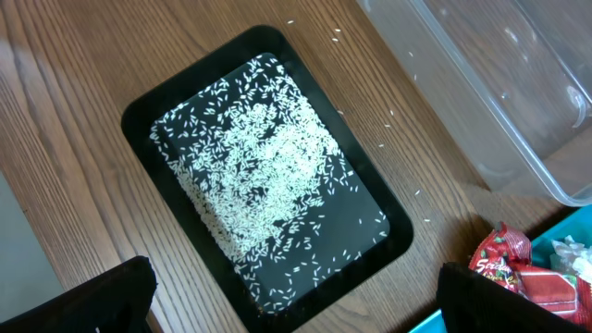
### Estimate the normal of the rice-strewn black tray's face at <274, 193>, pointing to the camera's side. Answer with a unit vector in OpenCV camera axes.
x=0.02, y=-0.10, z=-1.00

